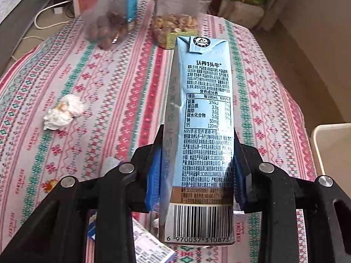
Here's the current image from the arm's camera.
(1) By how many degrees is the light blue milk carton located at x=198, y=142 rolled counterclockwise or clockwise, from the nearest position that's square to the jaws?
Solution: 2 deg clockwise
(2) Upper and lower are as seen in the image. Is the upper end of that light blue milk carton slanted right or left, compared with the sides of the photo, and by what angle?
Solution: 1 deg right
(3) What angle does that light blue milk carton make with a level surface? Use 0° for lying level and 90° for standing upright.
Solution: 14 deg
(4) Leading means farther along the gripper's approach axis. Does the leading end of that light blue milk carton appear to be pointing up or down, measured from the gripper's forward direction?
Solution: Up
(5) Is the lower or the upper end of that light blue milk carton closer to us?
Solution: The lower end
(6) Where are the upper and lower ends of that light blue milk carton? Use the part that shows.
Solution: x=200, y=36 and x=196, y=246
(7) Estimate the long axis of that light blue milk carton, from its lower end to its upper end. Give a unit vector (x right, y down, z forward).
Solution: x=0.06, y=-0.97, z=0.22
